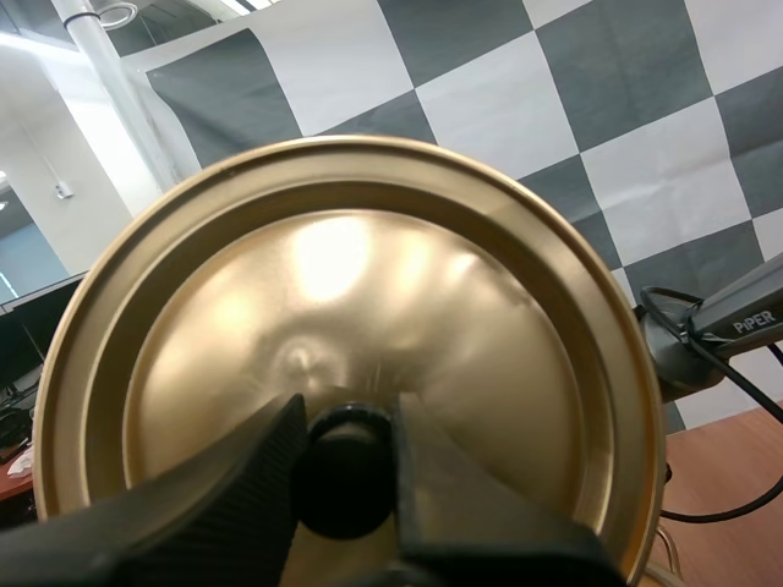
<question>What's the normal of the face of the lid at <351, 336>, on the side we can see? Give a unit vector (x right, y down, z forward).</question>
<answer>x=0.00, y=-0.08, z=-1.00</answer>
